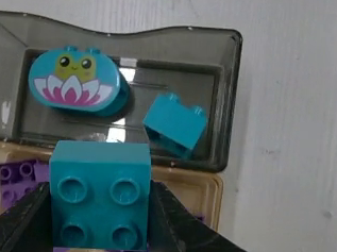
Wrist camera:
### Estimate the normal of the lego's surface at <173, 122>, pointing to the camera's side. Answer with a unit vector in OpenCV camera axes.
x=-0.07, y=-0.17, z=-0.98

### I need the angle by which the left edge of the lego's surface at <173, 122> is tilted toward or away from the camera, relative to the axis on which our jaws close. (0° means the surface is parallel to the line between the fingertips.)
11 degrees away from the camera

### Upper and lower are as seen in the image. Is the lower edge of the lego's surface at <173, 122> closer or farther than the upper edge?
closer

